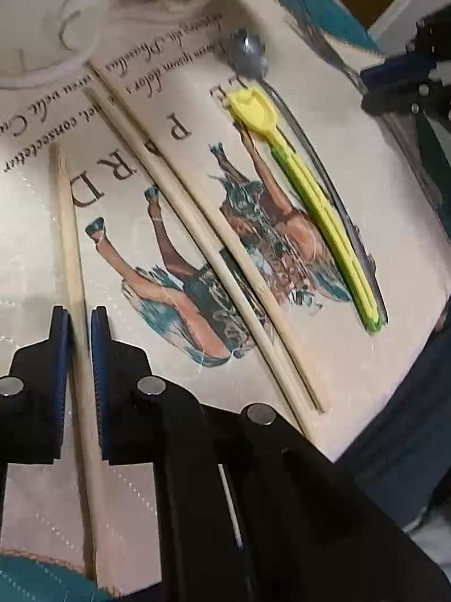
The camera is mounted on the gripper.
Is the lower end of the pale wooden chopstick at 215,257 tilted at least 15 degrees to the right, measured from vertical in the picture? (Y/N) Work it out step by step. Ends: lower 313,442; upper 91,83
Result: Y
